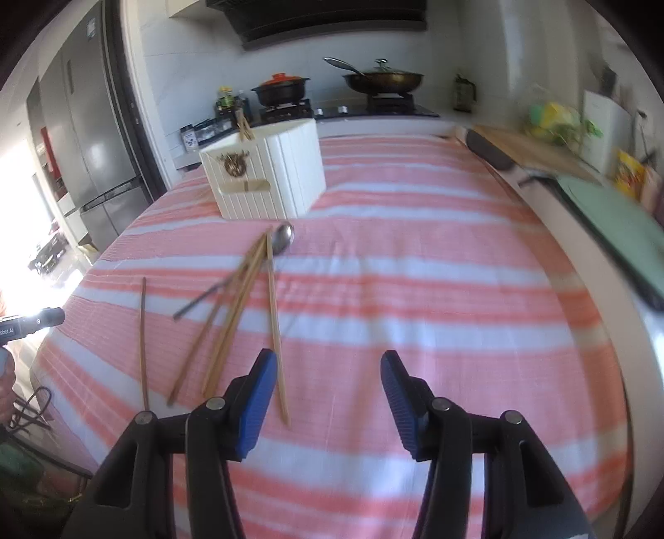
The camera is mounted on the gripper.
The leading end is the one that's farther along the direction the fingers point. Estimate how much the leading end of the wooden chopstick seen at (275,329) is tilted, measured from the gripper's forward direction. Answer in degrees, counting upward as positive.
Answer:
30
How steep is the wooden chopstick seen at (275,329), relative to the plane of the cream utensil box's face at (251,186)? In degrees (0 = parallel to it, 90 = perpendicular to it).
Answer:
59 degrees
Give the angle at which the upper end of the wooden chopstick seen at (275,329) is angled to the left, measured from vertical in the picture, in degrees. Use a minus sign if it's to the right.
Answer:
6
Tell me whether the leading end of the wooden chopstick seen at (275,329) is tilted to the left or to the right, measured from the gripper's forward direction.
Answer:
To the left
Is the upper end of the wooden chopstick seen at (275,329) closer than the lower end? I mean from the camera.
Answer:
No
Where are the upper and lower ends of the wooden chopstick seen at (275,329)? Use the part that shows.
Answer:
(268,231) and (287,426)
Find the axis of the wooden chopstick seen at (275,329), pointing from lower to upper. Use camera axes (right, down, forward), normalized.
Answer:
[-0.22, -0.64, 0.74]
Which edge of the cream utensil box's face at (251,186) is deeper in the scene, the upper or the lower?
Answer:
The lower edge
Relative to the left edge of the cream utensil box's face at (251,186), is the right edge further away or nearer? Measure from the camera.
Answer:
Nearer
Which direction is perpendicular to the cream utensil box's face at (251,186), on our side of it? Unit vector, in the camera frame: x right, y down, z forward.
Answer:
[-0.31, 0.67, -0.68]
